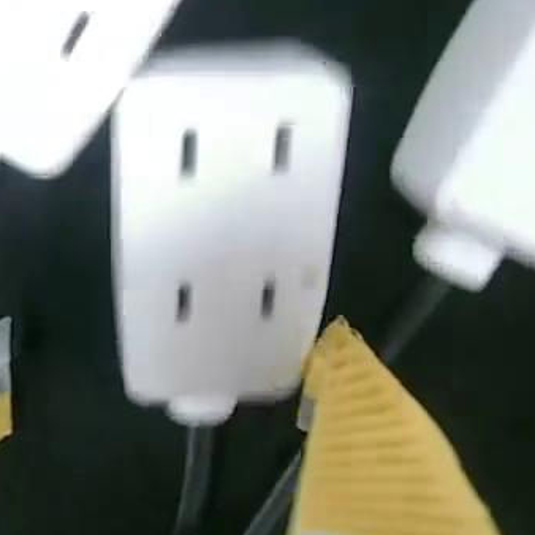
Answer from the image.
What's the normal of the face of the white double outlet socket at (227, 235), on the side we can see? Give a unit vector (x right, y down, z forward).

x=0.28, y=0.44, z=-0.85

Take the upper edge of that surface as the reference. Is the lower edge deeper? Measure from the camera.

Yep.

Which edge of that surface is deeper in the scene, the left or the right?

Right.

